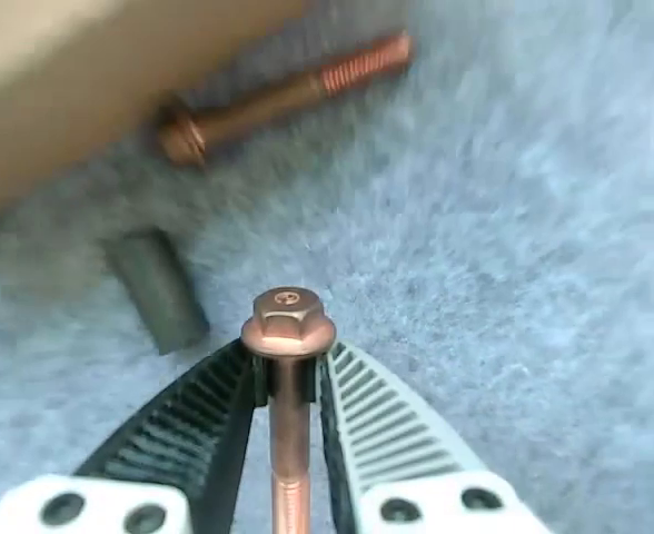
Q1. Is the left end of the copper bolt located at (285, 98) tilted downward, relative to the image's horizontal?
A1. yep

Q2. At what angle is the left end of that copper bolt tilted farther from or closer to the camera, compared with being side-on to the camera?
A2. closer by 5°

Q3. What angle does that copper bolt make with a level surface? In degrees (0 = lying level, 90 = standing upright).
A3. 7°

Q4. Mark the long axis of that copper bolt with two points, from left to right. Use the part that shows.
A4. (164, 149) and (412, 43)

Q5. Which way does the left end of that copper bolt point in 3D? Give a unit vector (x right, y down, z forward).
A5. x=-0.92, y=0.39, z=-0.04

